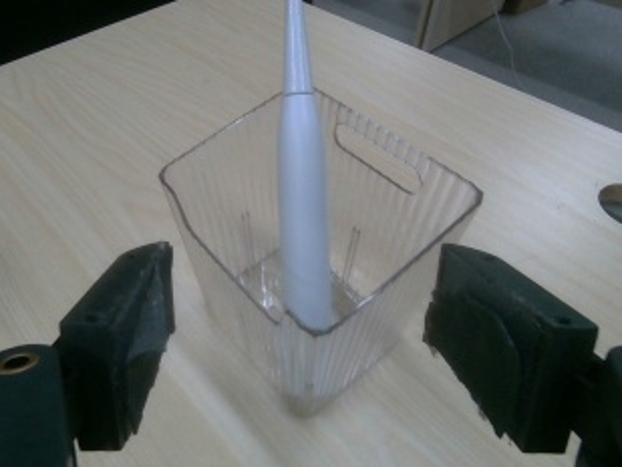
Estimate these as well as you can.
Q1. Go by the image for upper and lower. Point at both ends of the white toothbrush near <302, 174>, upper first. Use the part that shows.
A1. <294, 0> and <309, 331>

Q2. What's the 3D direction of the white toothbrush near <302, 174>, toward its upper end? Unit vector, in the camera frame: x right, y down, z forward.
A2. x=-0.04, y=-1.00, z=-0.01

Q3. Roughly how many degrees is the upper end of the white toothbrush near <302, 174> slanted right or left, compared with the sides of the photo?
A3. 3° left.

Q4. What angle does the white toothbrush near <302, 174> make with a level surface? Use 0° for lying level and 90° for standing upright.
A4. 40°.

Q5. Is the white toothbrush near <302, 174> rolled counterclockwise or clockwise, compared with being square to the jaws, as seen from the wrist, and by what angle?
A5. 3° counterclockwise.

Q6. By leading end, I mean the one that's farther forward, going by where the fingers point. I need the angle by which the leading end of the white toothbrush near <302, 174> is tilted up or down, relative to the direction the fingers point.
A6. 73° up.

